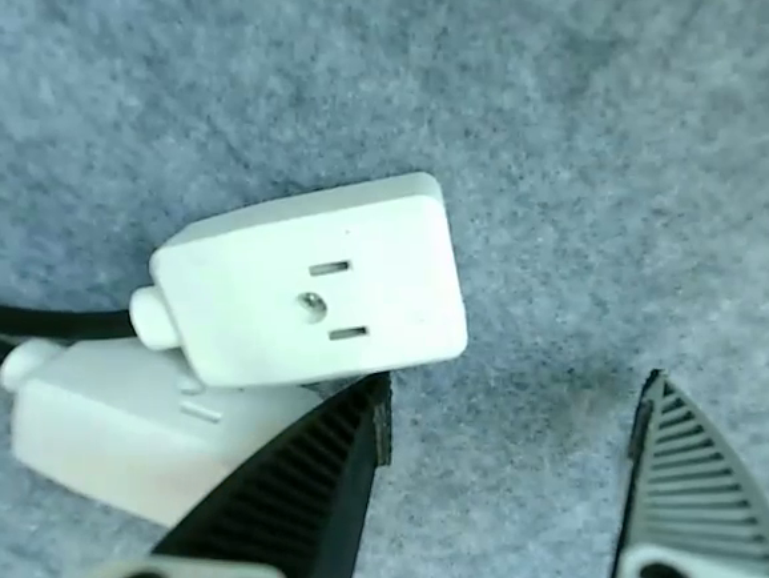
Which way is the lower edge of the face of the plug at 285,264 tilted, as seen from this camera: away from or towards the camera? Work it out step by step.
Normal (right, down, forward): [-0.08, 0.39, -0.92]
Result: away from the camera
